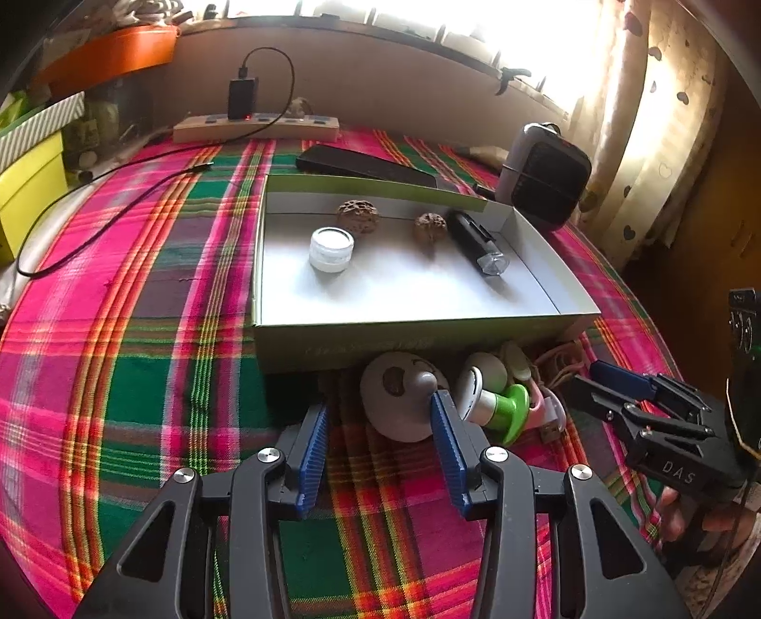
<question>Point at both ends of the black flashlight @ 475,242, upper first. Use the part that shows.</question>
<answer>449,211 and 500,274</answer>
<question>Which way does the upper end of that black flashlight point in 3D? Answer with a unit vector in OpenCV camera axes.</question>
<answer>x=-0.37, y=-0.78, z=0.50</answer>
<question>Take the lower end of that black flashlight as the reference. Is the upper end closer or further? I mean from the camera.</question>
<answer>Further.</answer>
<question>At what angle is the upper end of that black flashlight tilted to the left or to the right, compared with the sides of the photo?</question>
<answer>39 degrees to the left.</answer>
